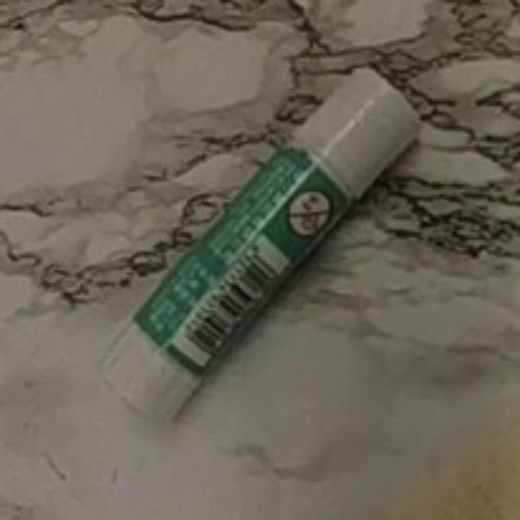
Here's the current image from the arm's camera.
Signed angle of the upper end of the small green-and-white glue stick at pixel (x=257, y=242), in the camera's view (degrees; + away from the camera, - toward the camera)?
0
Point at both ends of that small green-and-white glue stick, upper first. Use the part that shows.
(x=398, y=92) and (x=128, y=403)
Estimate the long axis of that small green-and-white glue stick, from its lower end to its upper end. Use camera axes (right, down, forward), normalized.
(0.66, -0.75, -0.01)
